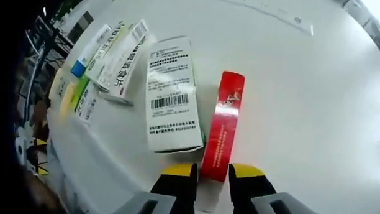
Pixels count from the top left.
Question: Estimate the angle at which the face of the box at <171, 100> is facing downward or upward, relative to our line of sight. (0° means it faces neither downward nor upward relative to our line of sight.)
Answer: 19 degrees up.

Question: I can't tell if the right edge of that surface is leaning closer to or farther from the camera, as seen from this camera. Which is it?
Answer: Closer.

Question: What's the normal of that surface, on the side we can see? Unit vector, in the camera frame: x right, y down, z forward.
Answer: x=-0.18, y=-0.26, z=-0.95

